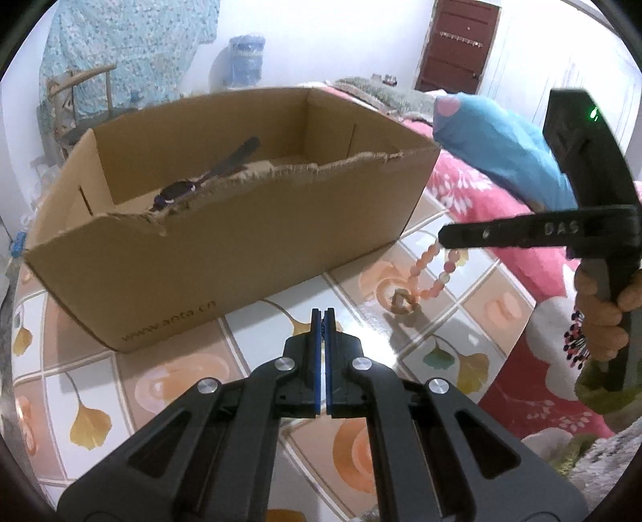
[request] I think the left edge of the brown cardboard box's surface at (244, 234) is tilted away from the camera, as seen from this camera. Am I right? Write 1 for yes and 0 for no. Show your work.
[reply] Normal (right, down, forward): [0.55, 0.70, -0.45]
Result: 0
